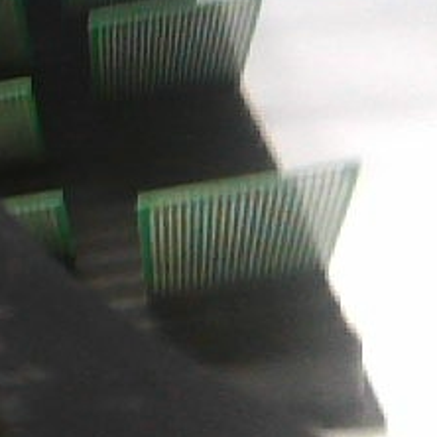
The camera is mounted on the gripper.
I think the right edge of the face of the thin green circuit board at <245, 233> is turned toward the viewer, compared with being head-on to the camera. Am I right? no
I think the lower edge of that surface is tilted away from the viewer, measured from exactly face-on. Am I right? yes
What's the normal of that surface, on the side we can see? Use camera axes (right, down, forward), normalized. x=0.28, y=0.87, z=-0.40
